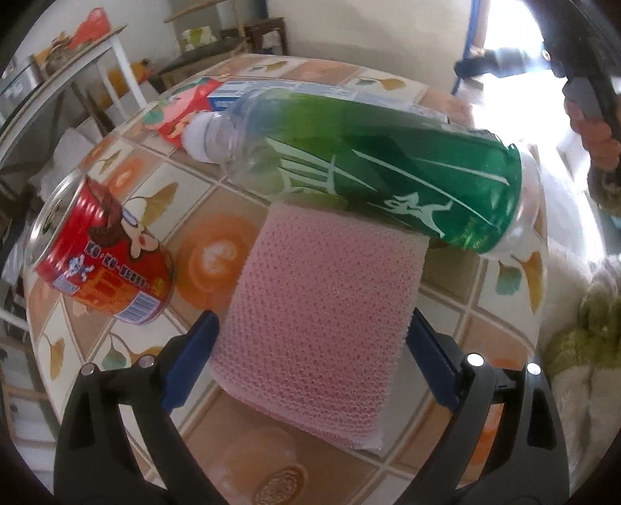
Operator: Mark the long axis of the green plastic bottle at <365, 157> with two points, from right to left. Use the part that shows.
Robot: <534, 222> and <184, 133>
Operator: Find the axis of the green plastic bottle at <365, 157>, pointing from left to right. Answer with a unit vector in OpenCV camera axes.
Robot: x=0.91, y=0.32, z=-0.27
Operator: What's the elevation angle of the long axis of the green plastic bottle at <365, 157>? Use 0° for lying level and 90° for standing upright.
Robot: 1°
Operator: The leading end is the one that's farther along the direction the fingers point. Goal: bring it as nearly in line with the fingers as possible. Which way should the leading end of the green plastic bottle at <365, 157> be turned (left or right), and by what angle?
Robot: turn it 69° right
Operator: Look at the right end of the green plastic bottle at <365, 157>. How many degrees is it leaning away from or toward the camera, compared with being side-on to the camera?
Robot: 17° toward the camera
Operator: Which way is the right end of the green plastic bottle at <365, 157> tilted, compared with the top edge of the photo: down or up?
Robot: down
